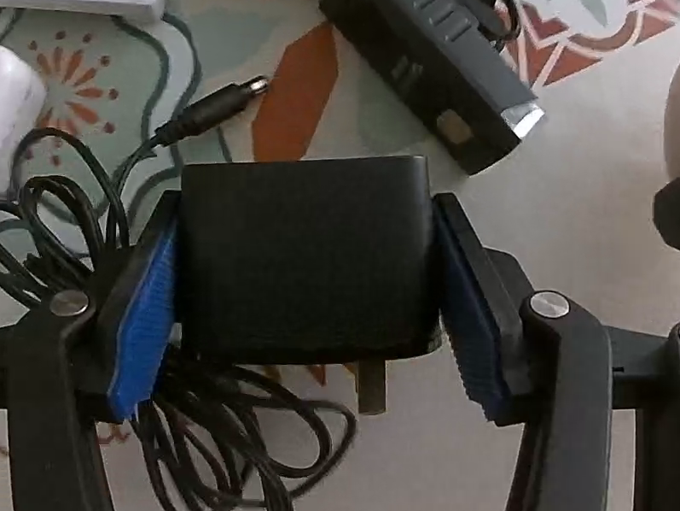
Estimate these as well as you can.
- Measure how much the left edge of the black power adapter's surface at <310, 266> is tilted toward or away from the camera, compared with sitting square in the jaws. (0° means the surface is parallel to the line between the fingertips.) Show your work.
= Normal (right, down, forward): [0.03, -0.06, -1.00]
Line between the fingertips: [1.00, -0.01, 0.07]
Result: Away from the camera by 2 deg.
